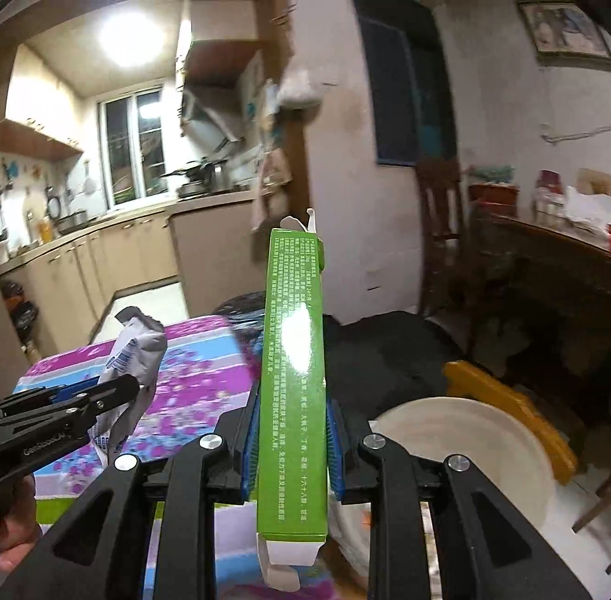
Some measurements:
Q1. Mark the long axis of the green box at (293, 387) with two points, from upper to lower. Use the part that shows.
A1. (297, 229) and (288, 543)

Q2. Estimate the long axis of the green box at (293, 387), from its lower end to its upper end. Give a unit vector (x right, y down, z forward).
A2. (0.00, -0.84, 0.54)

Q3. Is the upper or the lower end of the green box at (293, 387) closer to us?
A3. Lower

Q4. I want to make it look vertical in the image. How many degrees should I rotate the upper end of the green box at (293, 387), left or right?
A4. Turn it left by 2°

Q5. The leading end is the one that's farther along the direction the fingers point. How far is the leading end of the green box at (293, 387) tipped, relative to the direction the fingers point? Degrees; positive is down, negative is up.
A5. -46

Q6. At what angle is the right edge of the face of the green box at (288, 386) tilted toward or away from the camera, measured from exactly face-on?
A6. 0°

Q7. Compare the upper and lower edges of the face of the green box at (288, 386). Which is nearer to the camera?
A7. Lower

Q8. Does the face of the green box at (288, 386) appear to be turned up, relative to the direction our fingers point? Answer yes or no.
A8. Yes

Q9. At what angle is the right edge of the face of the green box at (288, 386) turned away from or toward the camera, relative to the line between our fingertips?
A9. 0°

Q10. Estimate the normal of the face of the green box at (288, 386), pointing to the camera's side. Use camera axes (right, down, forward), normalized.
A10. (0.05, -0.54, -0.84)

